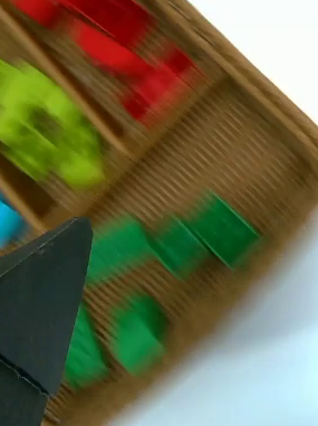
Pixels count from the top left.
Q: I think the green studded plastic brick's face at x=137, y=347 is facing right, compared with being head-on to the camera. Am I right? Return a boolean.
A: false
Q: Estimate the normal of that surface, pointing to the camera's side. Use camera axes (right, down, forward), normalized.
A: x=-0.44, y=-0.14, z=-0.89
